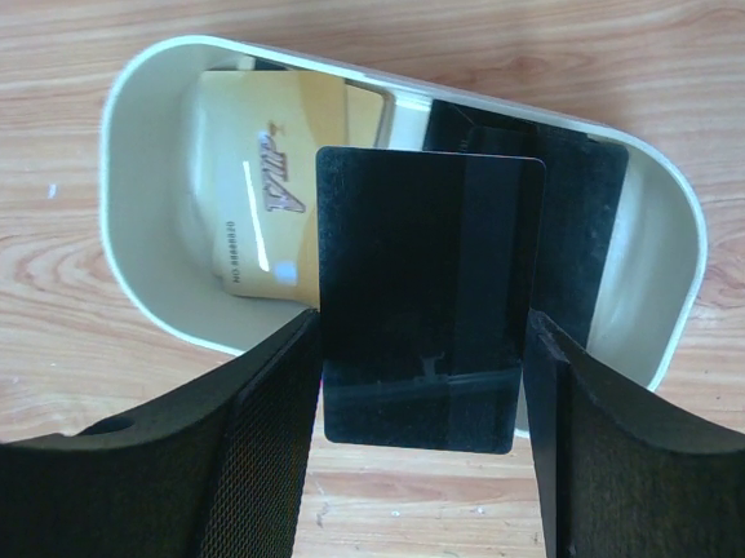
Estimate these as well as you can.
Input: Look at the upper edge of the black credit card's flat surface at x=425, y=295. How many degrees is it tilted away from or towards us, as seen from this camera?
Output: 21° towards us
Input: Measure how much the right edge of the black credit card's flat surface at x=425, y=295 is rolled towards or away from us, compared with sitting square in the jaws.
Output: 2° away from us
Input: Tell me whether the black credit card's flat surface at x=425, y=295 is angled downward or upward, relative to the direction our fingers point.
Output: upward
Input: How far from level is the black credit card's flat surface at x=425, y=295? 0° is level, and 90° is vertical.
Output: 11°
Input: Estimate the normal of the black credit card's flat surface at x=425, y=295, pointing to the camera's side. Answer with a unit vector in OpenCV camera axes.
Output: [-0.10, 0.33, -0.94]
